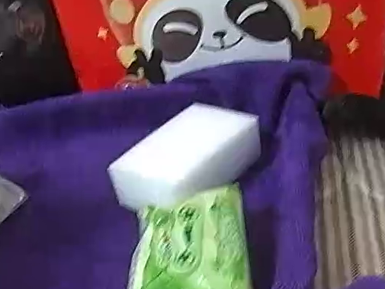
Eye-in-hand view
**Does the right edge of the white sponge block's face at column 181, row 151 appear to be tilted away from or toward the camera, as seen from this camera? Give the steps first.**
Normal (right, down, forward): x=-0.15, y=-0.84, z=-0.53
Result: toward

